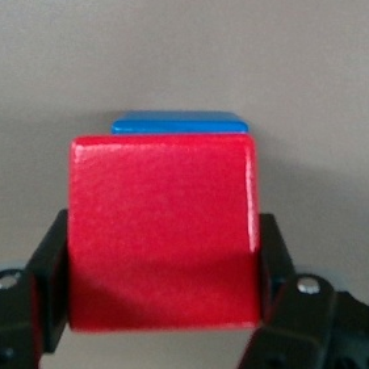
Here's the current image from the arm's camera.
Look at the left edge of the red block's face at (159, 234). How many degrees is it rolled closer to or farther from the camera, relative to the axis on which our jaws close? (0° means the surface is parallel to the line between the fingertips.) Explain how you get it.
Normal (right, down, forward): [0.00, 0.04, -1.00]
Line between the fingertips: [1.00, -0.01, -0.04]
Result: closer to the camera by 2 degrees
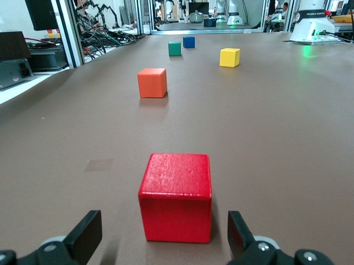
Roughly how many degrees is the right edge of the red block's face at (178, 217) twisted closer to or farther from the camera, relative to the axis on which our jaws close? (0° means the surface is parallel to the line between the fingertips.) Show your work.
Normal (right, down, forward): [-0.08, 0.43, -0.90]
Line between the fingertips: [1.00, -0.02, -0.01]
Result: closer to the camera by 4 degrees
